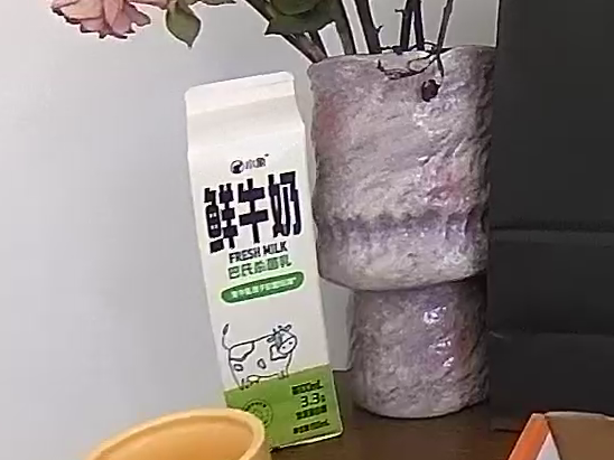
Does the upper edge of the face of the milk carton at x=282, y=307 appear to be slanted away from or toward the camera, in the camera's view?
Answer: toward
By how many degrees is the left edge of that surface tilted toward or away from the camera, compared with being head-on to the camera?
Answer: toward by 6°
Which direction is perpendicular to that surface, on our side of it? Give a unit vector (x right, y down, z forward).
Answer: x=0.12, y=0.13, z=-0.98
